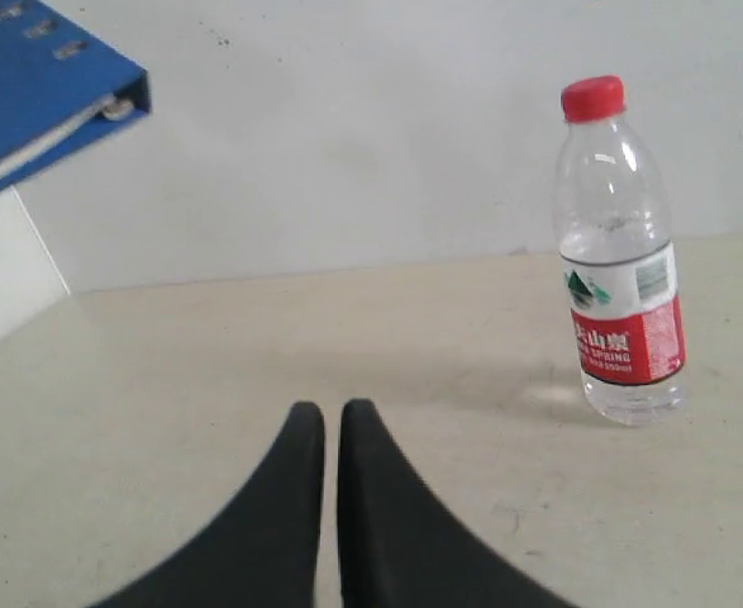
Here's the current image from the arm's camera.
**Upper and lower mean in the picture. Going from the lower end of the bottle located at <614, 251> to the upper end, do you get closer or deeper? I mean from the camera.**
closer

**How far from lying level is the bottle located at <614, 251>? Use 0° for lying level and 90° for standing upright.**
81°

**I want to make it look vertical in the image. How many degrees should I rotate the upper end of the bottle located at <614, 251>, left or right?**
turn it 8° right

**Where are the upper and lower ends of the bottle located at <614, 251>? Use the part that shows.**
<591, 78> and <639, 425>

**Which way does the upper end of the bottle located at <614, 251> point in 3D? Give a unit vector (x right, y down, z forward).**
x=-0.22, y=-0.93, z=-0.29

